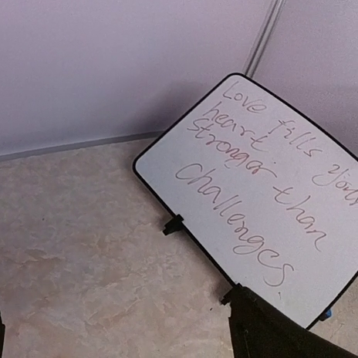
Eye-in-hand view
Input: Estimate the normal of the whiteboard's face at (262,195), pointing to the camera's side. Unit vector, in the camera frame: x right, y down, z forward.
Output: [-0.21, -0.39, -0.90]
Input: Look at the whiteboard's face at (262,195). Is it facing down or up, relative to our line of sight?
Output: up
